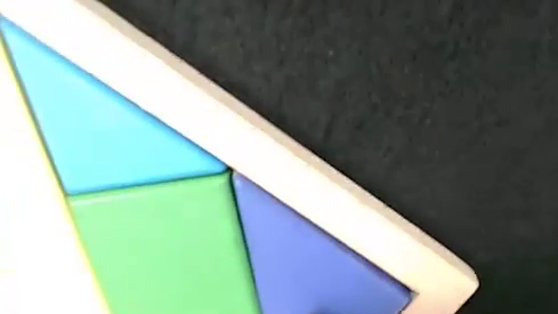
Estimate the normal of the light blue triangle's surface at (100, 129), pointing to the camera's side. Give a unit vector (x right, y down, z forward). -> x=-0.17, y=0.24, z=-0.96
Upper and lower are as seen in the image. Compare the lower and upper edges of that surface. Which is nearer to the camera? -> upper
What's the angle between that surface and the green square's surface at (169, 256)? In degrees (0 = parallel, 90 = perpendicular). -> 1 degree
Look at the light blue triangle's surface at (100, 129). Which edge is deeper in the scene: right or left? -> left
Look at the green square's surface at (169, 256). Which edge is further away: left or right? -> left
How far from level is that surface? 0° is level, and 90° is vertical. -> 1 degree
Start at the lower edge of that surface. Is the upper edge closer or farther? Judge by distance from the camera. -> closer
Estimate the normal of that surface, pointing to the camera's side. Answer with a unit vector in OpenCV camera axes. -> x=-0.17, y=0.23, z=-0.96
